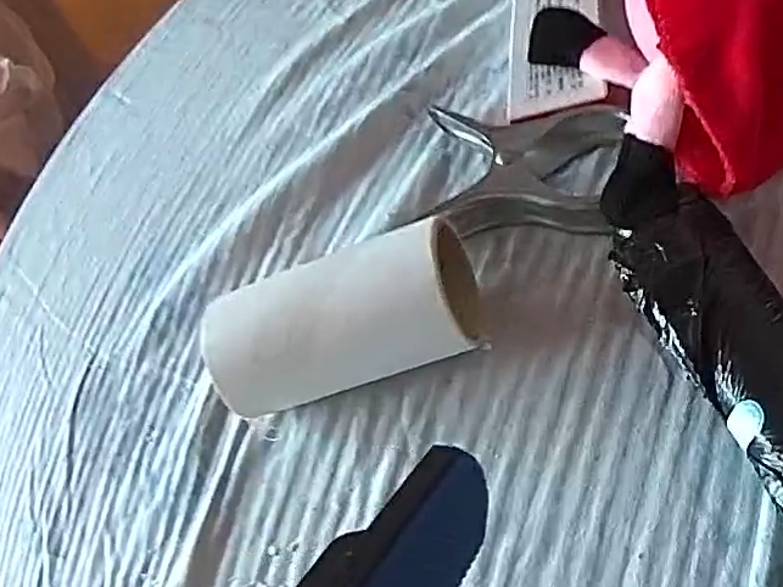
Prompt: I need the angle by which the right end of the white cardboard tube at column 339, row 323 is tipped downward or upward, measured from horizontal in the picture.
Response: up by 22°

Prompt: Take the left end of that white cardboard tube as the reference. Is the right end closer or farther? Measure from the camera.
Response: closer

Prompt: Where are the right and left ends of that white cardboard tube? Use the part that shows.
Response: column 471, row 271 and column 210, row 376

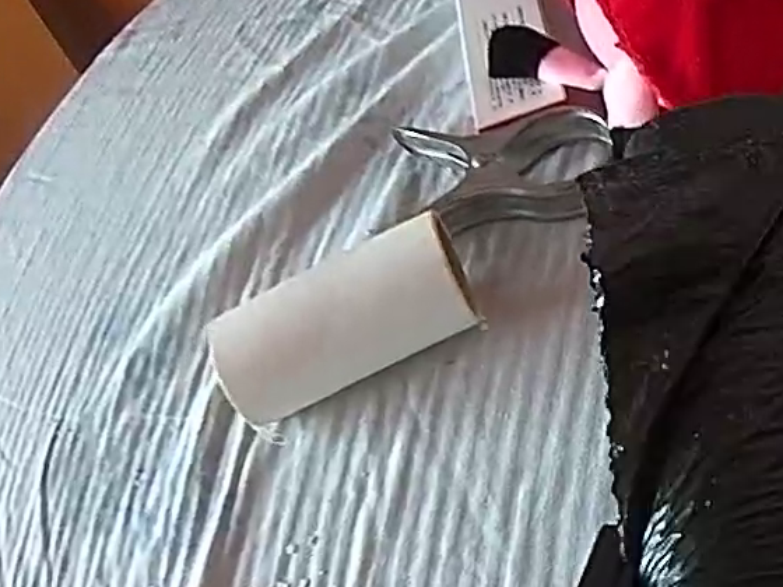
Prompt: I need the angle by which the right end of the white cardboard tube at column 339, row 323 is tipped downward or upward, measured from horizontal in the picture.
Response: up by 28°

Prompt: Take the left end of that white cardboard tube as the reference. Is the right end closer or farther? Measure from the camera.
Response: closer

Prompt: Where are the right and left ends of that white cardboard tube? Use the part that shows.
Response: column 459, row 261 and column 221, row 388

